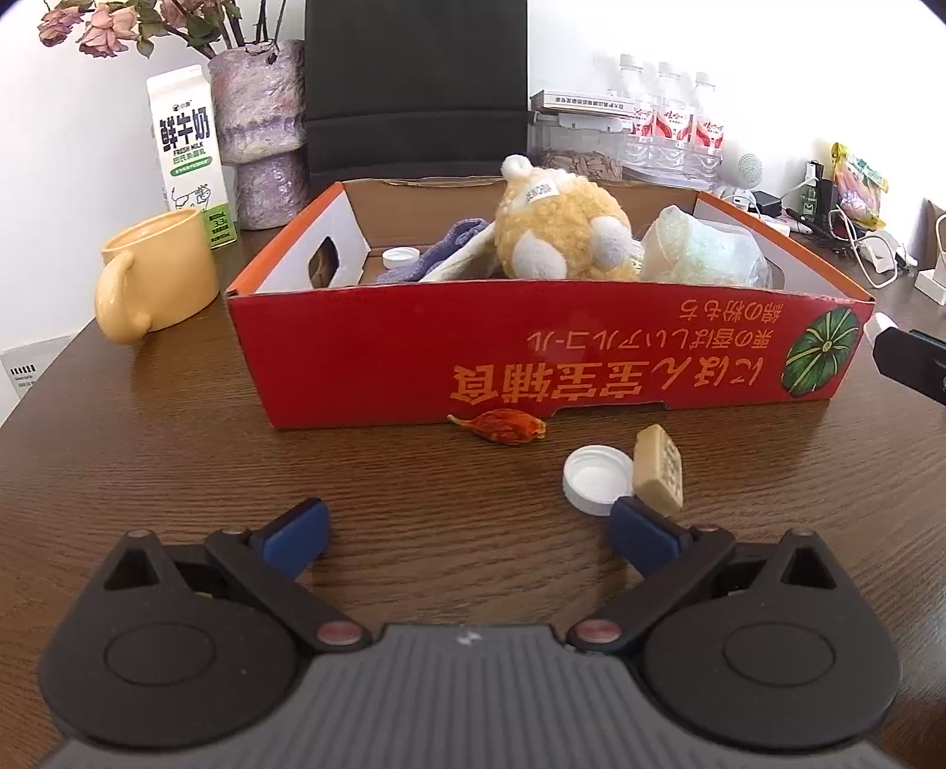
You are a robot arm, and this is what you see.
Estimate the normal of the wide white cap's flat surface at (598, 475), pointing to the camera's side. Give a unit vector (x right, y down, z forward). [0.01, -0.80, -0.60]
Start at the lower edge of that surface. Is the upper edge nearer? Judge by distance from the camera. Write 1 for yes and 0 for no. 0
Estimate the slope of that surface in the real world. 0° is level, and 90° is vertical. 1°.
